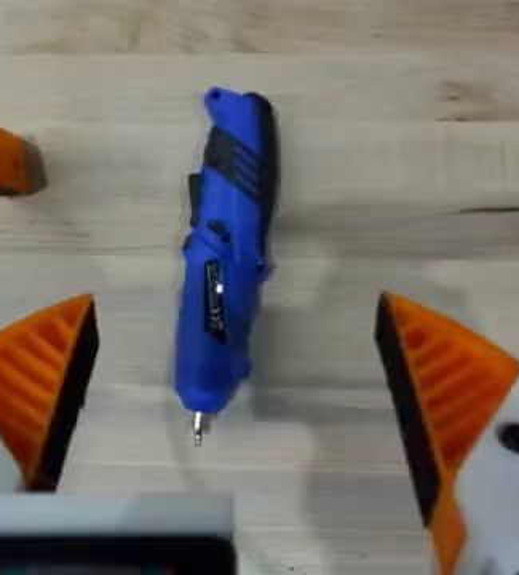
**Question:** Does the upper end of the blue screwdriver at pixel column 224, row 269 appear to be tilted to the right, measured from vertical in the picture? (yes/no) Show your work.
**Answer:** Ends: upper column 251, row 92; lower column 197, row 445
Result: Yes.

